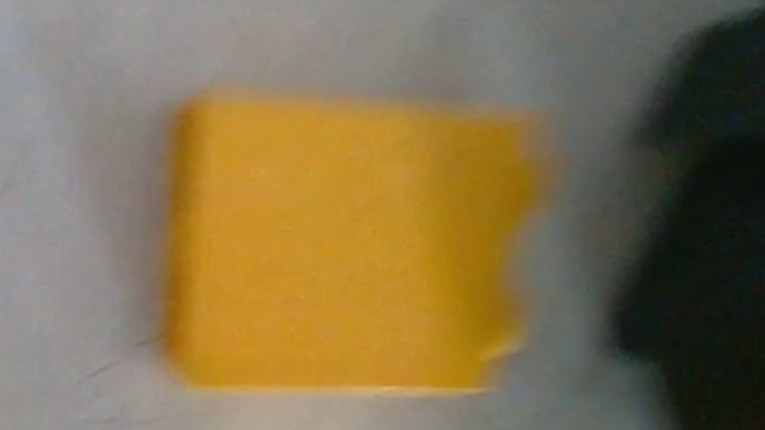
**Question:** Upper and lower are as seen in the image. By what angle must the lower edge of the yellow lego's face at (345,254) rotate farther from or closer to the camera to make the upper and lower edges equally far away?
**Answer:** Turn it closer to the camera by 5 deg

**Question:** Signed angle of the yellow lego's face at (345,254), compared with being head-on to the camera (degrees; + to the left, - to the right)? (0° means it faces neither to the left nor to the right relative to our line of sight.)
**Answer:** -21

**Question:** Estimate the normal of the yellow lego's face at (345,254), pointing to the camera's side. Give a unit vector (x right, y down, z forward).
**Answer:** x=0.39, y=0.05, z=-0.92

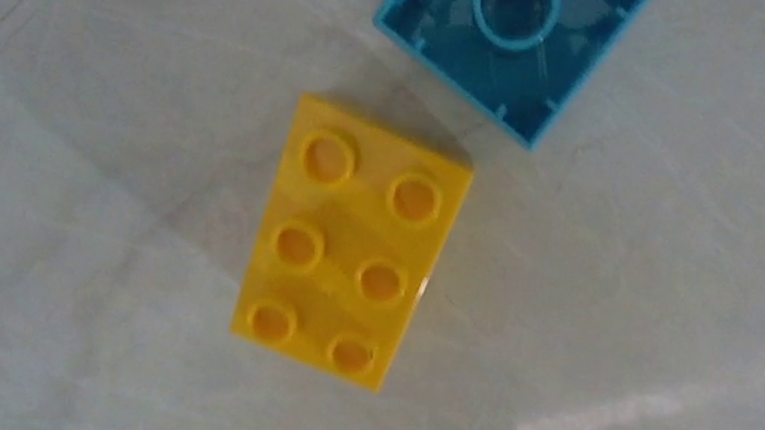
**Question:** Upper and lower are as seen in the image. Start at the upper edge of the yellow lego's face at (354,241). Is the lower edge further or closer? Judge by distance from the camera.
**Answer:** Further

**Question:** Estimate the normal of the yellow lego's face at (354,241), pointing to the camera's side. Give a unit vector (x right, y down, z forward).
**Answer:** x=-0.17, y=0.19, z=-0.97

